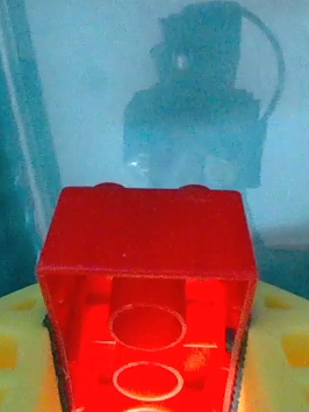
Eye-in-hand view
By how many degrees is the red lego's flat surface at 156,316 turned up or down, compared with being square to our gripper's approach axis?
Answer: 3° up
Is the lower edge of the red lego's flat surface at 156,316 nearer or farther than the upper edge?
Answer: farther
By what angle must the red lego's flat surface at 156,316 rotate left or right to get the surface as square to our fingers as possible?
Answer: turn it 7° right
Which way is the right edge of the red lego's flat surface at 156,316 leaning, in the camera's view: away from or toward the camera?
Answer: toward
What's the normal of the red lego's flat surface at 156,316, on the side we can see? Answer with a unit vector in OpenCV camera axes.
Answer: [-0.11, 0.52, -0.85]
